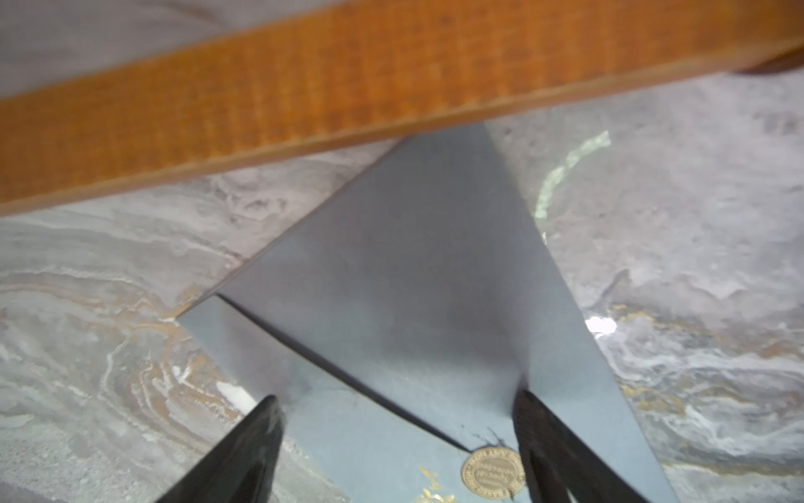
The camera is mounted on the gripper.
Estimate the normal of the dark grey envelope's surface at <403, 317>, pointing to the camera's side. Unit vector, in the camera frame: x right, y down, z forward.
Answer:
(-0.07, 0.36, -0.93)
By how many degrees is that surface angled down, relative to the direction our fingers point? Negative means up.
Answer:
-7
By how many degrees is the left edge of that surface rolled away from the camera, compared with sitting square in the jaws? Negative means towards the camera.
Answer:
5
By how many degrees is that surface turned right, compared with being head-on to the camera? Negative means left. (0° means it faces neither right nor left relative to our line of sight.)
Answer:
-5
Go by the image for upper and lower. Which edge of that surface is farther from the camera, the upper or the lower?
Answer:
Lower.
